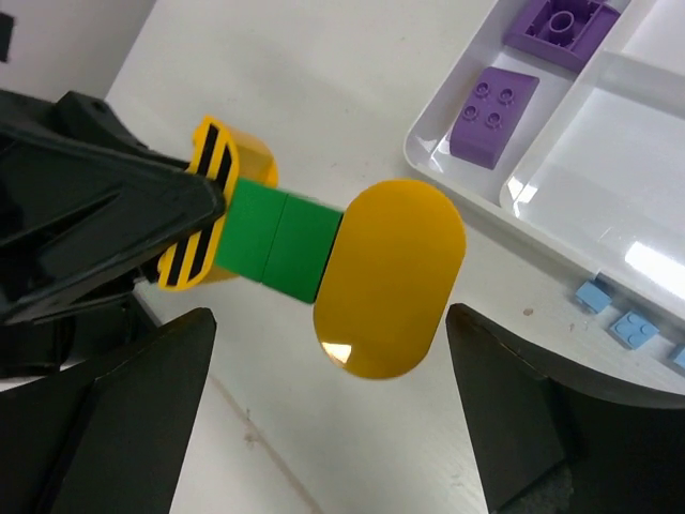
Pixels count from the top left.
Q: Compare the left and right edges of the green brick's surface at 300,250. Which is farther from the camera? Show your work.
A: Normal (right, down, forward): x=-0.25, y=0.10, z=-0.96
Result: left
